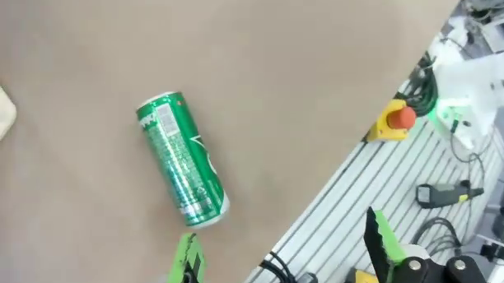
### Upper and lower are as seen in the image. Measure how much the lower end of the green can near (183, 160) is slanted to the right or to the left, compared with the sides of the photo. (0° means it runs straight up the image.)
to the right by 25°

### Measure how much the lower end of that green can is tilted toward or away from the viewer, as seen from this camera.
away from the viewer by 2°

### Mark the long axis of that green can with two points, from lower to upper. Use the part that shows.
(213, 223) and (155, 96)

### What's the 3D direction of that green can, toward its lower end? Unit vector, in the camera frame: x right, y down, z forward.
[0.41, 0.91, 0.07]

